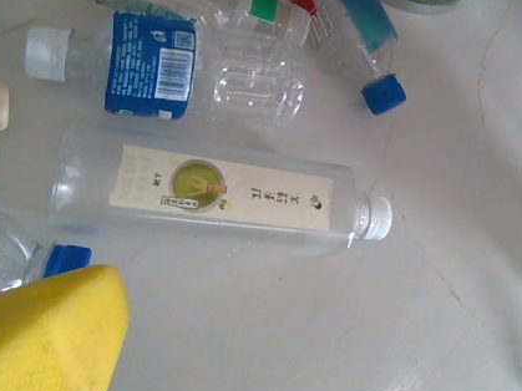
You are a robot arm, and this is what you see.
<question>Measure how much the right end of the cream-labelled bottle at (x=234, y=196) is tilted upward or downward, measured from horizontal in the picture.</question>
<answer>down by 7°</answer>
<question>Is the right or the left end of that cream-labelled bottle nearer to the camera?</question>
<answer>left</answer>
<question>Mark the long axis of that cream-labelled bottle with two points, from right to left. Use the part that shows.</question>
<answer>(x=392, y=216) and (x=56, y=172)</answer>
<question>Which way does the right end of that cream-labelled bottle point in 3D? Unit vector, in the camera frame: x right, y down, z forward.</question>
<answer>[0.95, 0.14, 0.28]</answer>
